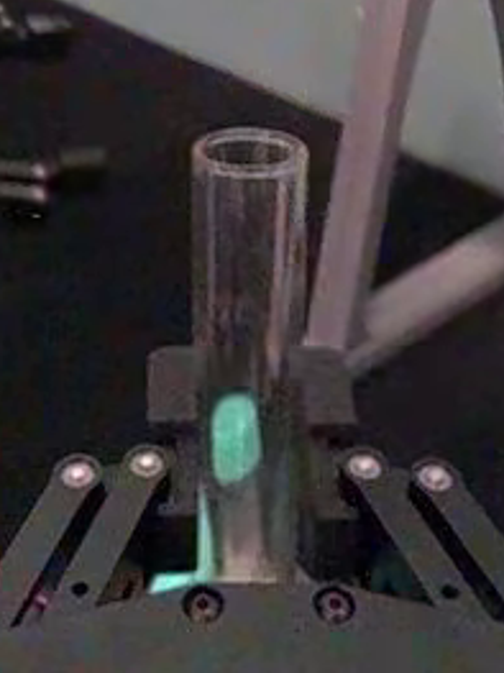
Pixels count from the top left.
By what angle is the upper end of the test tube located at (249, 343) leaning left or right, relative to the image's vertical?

0 degrees.

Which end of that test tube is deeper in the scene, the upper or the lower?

Lower.

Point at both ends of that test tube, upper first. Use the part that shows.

(251, 129) and (248, 581)

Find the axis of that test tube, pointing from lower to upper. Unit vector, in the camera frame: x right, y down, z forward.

x=0.01, y=-0.91, z=-0.42

